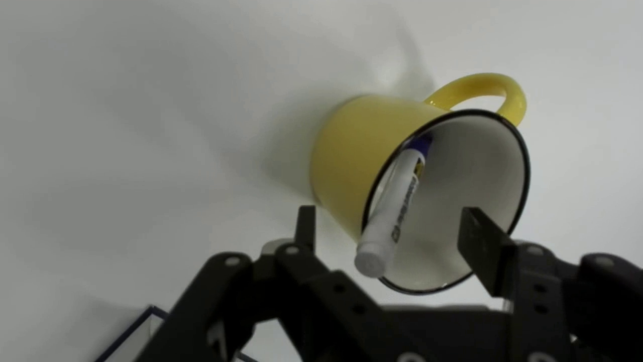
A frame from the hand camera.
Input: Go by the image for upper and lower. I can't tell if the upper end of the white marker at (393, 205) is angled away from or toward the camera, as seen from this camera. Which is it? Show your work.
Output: Ends: upper (421, 135); lower (365, 275)
Axis, lower to upper (right, down, forward): x=0.38, y=-0.50, z=0.78
Result: Away
